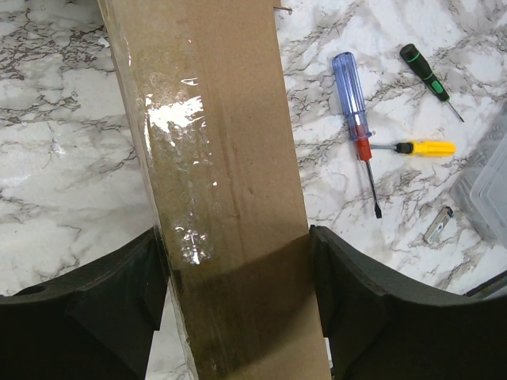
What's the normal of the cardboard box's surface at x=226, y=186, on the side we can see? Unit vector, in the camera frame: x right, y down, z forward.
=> [0.35, 0.06, -0.94]
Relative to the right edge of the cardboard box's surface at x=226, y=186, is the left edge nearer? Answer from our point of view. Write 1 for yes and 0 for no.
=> 1
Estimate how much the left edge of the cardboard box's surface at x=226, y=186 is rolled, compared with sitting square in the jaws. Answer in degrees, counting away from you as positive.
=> -21
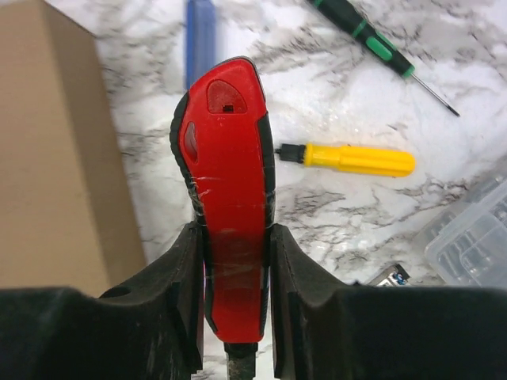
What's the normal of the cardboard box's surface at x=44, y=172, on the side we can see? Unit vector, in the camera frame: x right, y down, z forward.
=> [-0.04, 0.09, -0.99]
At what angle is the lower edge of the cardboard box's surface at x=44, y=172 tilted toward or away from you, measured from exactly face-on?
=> 4° away
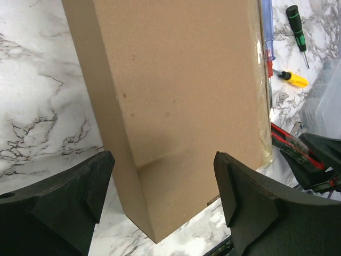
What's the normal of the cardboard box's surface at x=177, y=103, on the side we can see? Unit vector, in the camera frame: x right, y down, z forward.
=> [0.59, 0.08, -0.80]
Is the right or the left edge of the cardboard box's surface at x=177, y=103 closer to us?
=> left
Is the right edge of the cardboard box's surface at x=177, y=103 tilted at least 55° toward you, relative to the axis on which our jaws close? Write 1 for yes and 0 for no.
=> 0
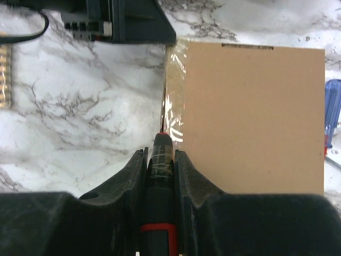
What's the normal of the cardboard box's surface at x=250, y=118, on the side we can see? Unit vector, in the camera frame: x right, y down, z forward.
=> [0.01, -0.07, -1.00]
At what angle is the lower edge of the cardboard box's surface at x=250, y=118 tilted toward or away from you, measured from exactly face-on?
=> 7° toward
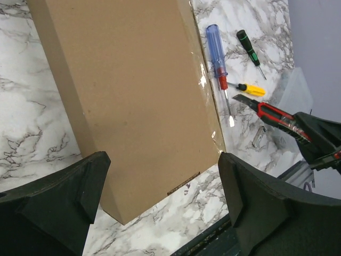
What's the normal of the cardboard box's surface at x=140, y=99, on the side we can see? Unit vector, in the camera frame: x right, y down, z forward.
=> [0.62, -0.04, -0.79]
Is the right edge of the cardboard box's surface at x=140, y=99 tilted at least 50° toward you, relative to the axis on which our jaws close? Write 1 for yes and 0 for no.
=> 0
